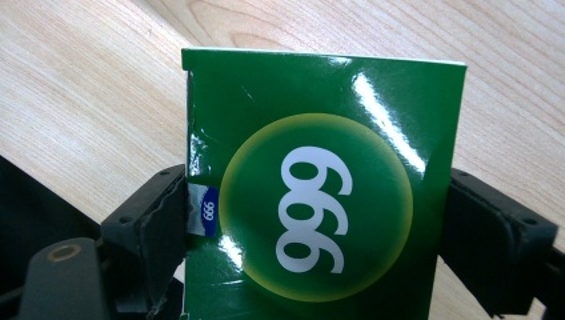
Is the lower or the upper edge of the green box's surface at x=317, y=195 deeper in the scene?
The lower edge.
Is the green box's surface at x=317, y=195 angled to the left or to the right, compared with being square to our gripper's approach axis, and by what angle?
3 degrees to the left.
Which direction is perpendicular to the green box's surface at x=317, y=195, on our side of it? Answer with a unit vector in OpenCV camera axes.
[-0.05, 0.19, -0.98]
